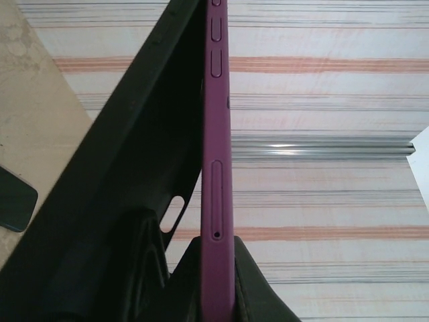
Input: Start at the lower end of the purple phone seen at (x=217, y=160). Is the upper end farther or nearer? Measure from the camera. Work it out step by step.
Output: Ends: upper (x=217, y=0); lower (x=218, y=321)
Axis, lower to upper (right, down, forward): (0.00, -0.93, 0.36)
Result: Farther
